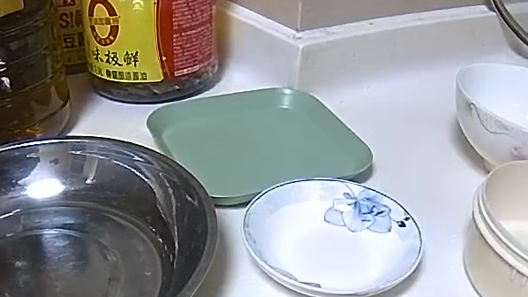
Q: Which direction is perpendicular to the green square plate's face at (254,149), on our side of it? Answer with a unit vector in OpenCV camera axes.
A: [0.03, -0.85, -0.53]
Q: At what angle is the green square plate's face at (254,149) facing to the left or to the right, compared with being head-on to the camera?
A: Right by 3°.
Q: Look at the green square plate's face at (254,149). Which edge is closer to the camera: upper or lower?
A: Lower.
